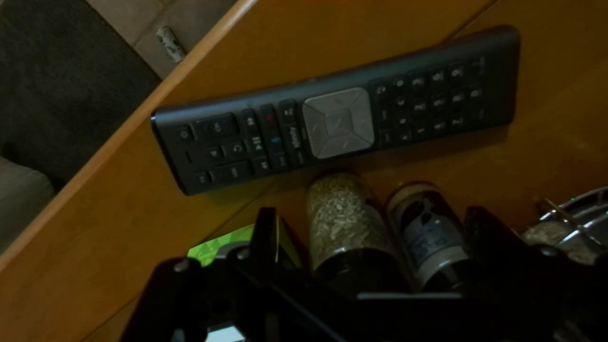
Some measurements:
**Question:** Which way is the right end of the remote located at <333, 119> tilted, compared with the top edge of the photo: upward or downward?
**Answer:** Up.

